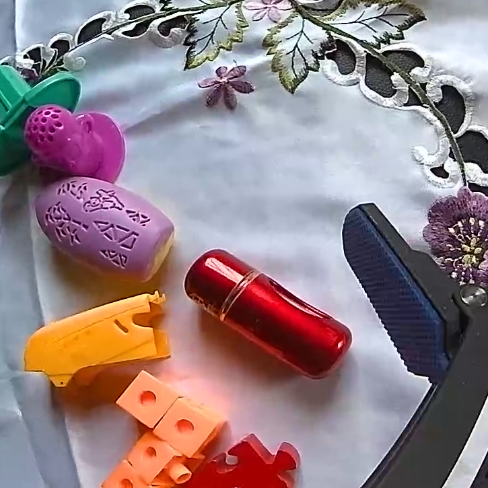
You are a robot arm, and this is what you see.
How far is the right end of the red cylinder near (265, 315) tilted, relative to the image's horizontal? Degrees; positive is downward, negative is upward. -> 33
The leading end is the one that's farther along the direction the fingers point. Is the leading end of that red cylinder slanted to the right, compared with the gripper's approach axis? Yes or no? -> No.
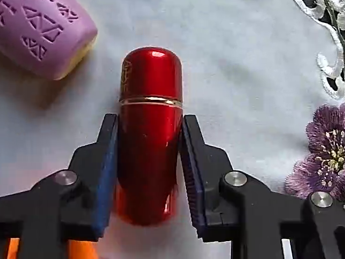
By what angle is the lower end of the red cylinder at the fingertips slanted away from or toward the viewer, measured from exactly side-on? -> 3° away.
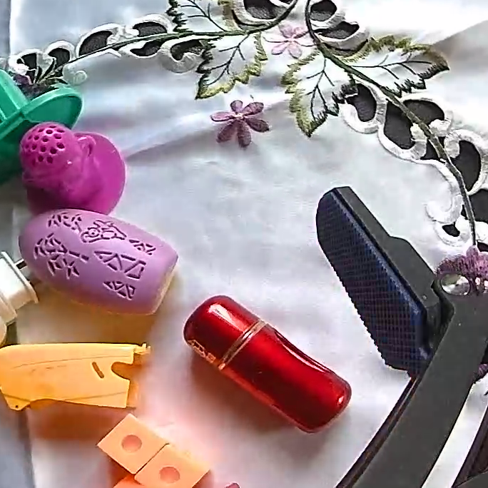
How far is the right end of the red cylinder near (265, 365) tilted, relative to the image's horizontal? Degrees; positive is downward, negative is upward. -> 38
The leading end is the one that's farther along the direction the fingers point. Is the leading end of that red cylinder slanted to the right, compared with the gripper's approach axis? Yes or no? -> No.
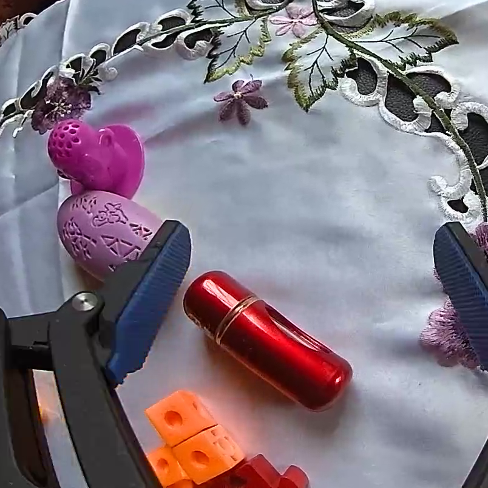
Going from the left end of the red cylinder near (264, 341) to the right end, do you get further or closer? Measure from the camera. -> Closer.
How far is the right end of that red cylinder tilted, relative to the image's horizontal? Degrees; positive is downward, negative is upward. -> 38
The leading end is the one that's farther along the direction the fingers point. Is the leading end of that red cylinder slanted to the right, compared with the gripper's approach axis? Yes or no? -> No.
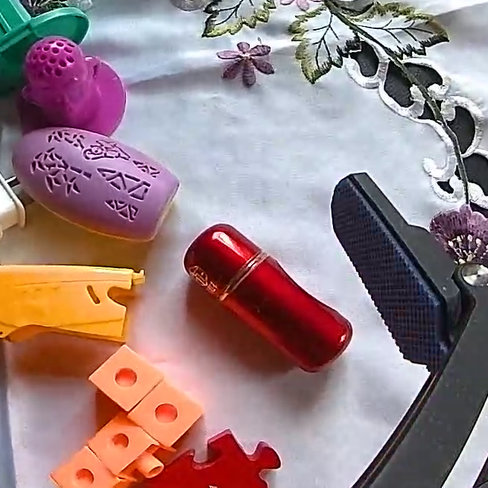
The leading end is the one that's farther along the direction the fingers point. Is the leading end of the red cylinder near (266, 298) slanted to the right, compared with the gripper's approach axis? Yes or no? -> No.
